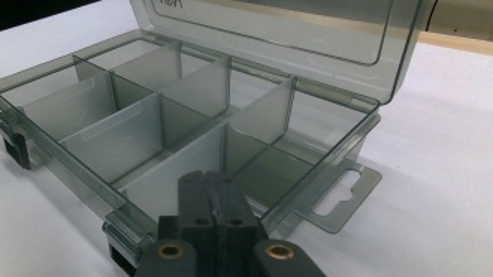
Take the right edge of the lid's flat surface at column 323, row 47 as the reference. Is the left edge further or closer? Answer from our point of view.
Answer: further
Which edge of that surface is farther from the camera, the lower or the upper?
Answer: lower
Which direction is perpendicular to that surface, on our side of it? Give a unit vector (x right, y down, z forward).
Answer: [-0.61, 0.58, -0.54]
